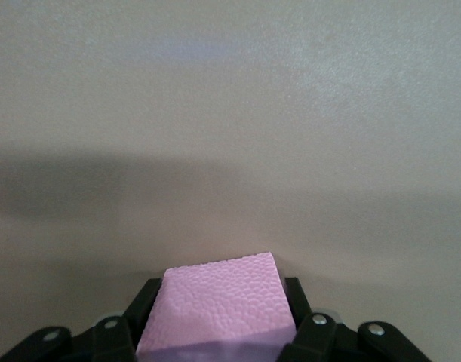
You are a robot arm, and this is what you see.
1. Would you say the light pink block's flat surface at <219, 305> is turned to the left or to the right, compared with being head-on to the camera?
Left
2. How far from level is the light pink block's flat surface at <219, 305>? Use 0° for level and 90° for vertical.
81°
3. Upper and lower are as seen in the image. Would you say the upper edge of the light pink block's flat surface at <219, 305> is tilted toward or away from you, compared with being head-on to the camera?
Away
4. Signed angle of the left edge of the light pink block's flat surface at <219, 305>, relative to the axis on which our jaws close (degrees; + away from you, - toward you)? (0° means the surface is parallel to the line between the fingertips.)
3
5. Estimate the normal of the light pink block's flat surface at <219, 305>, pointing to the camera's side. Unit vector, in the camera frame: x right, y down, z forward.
x=-0.08, y=-0.94, z=-0.33
